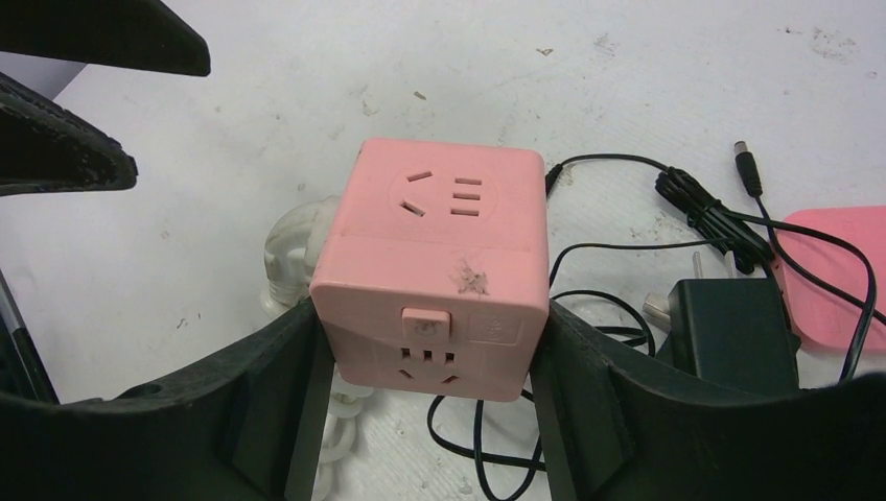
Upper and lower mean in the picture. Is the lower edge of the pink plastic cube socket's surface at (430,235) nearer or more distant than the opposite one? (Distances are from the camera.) nearer
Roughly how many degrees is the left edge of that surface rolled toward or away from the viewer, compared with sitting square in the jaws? 0°
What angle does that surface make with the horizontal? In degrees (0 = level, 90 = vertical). 25°
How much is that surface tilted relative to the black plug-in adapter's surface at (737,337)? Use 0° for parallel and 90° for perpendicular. 22°
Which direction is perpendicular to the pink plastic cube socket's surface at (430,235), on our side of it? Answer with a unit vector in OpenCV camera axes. x=0.01, y=-0.64, z=-0.77
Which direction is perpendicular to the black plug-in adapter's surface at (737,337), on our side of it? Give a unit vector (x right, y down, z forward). x=-0.26, y=-0.39, z=-0.88
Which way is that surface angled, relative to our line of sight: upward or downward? upward
